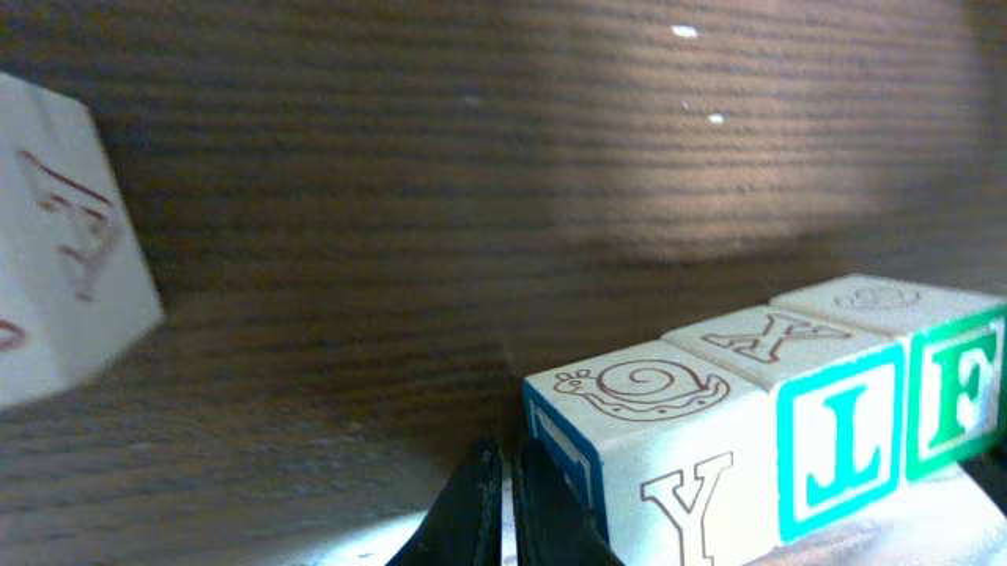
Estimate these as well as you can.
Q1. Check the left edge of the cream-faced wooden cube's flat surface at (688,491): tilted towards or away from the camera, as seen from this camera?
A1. Towards the camera

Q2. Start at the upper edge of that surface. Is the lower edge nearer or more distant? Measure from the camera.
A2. More distant

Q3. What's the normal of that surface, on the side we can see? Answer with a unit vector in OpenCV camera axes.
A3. [0.27, 0.17, -0.95]

